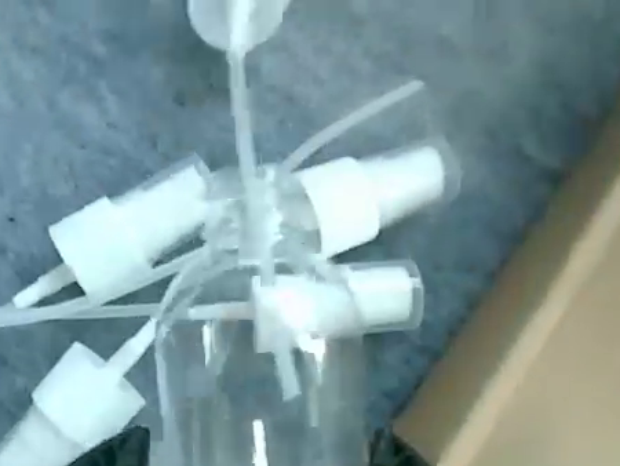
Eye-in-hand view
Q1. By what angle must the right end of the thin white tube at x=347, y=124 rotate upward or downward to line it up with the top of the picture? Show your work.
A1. Ends: right x=421, y=79; left x=278, y=165
Result: Turn it 31° downward

